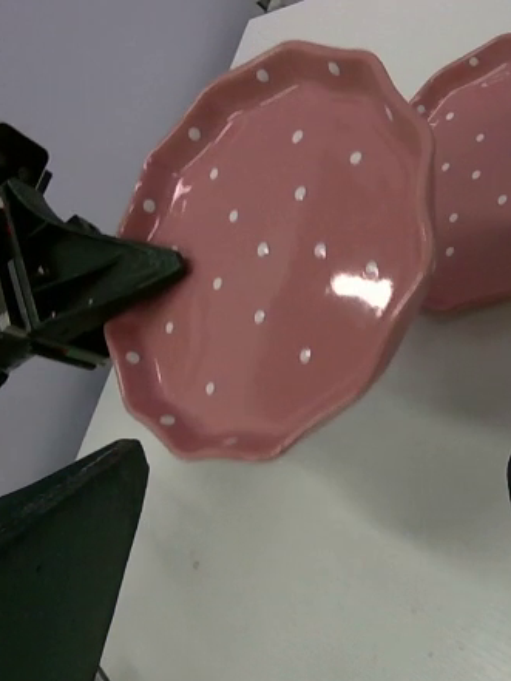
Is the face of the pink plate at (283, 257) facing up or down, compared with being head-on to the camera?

Up.

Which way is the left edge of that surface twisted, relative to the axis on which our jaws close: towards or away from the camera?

Away.

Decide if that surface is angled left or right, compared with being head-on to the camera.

Left.

